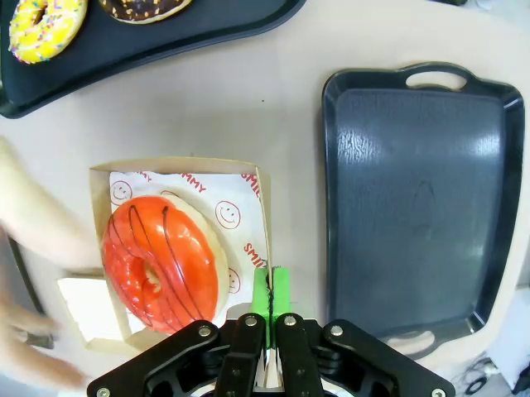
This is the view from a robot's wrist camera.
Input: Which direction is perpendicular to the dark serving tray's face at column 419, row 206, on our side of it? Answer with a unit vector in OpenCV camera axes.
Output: (-0.01, 0.29, -0.96)
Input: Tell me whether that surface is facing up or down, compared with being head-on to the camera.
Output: Down.
